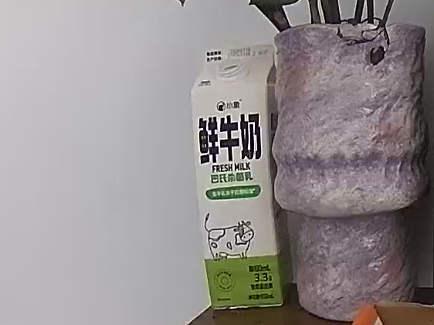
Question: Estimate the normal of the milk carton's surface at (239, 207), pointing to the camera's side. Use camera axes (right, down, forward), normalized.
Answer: x=-0.30, y=0.12, z=-0.94

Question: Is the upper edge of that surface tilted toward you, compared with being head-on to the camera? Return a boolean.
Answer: True

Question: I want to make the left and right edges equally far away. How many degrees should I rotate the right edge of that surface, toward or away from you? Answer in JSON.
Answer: {"turn": "away", "degrees": 16}

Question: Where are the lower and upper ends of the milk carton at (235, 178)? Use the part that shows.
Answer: (254, 310) and (226, 45)

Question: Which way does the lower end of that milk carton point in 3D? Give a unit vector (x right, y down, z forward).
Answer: x=0.13, y=0.99, z=0.08

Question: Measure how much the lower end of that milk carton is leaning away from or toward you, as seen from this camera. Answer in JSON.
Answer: {"direction": "away", "degrees": 6}

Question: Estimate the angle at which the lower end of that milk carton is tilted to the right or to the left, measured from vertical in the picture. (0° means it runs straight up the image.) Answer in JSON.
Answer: {"direction": "right", "degrees": 6}

